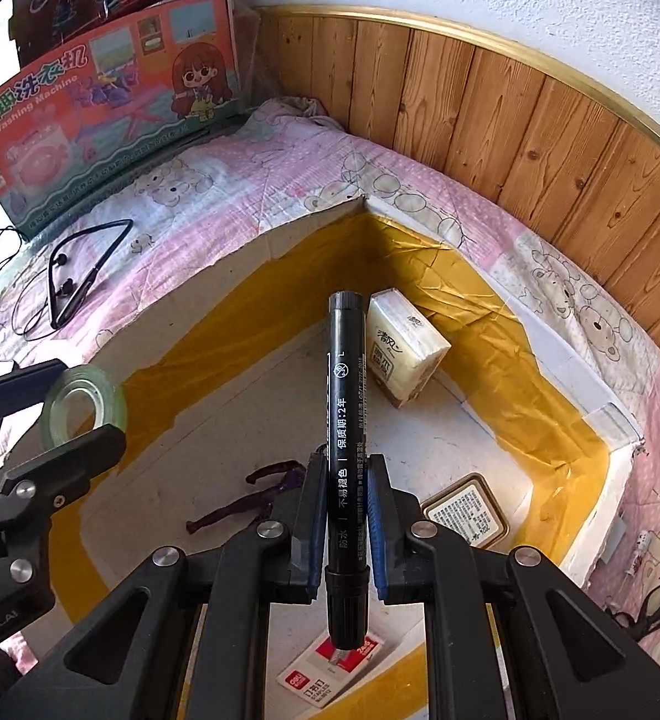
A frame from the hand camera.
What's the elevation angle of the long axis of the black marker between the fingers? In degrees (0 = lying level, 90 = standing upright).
12 degrees
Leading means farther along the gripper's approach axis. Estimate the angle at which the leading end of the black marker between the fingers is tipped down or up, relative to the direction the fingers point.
62 degrees up
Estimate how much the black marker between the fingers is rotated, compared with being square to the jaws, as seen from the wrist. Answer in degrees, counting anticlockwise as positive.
0
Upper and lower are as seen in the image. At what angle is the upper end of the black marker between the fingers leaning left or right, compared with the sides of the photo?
0 degrees
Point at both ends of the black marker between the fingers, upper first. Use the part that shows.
[346, 291] and [346, 649]
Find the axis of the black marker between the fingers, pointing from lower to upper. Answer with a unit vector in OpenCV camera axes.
x=0.01, y=-0.96, z=0.27
